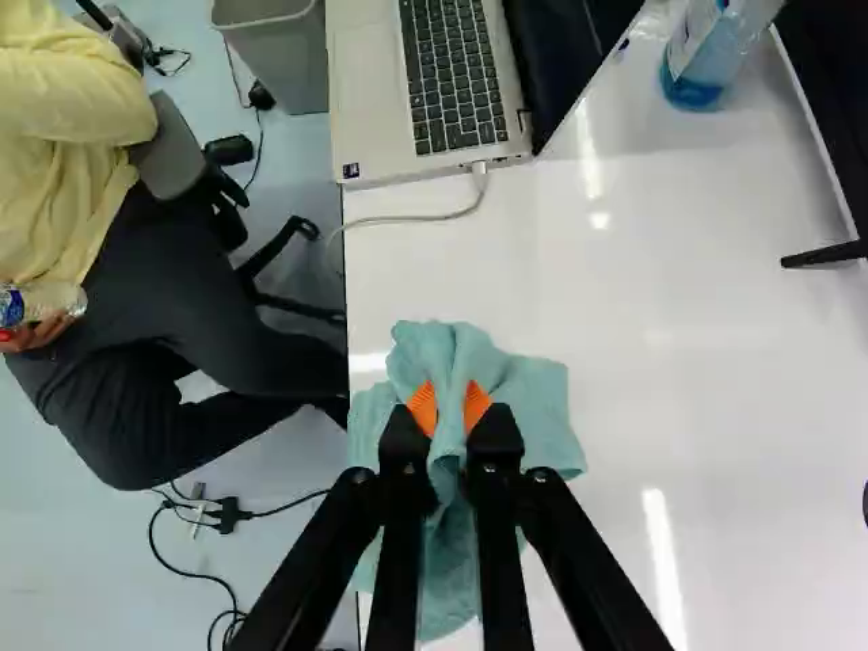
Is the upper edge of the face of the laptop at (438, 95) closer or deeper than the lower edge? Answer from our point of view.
deeper

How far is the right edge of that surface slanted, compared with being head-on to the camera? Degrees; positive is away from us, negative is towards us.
-8

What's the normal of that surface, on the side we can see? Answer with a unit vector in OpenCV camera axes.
(-0.11, -0.22, -0.97)

